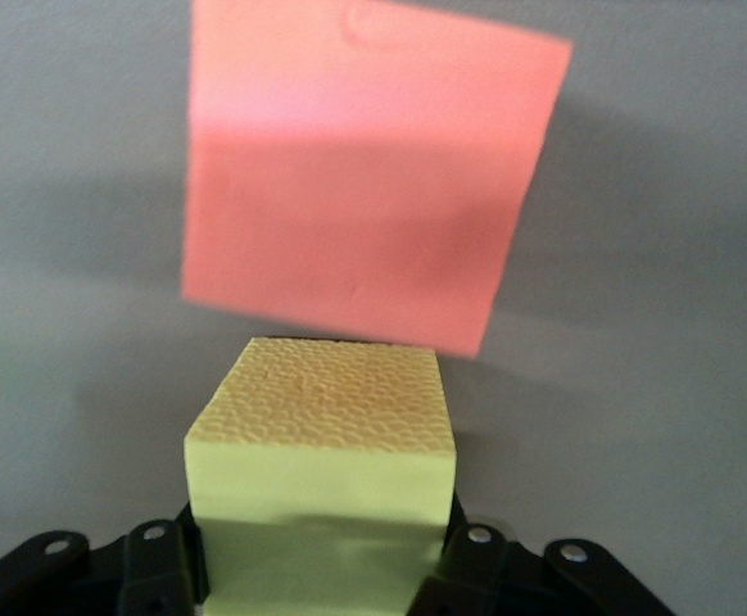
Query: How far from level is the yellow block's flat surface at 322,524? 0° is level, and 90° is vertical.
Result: 7°
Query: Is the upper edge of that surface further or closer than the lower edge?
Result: closer
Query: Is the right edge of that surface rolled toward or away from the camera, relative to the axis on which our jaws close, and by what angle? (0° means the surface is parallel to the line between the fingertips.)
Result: 3° toward
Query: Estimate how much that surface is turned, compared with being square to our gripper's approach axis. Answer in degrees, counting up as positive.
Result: -14
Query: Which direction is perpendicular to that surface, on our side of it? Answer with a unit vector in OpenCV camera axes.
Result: (-0.03, 0.31, -0.95)
